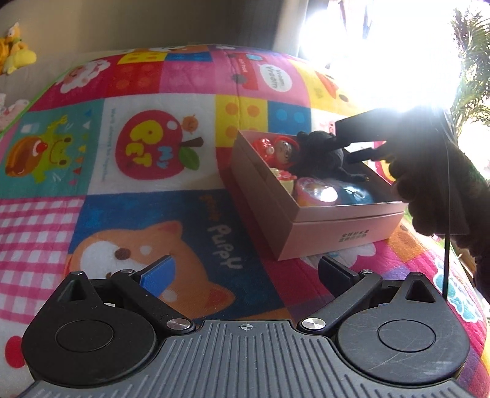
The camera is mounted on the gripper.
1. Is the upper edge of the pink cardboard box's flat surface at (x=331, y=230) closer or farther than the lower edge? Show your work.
Normal (right, down, forward): x=0.29, y=0.53, z=-0.80
Result: Closer
